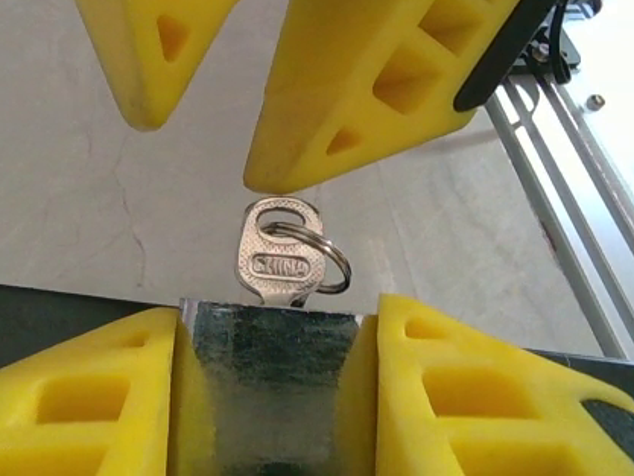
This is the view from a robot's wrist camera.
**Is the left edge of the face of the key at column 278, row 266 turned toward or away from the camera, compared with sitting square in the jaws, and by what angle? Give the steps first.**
Normal (right, down, forward): (0.13, -0.18, -0.97)
Line between the fingertips: (1.00, -0.02, 0.08)
Result: 4 degrees toward the camera

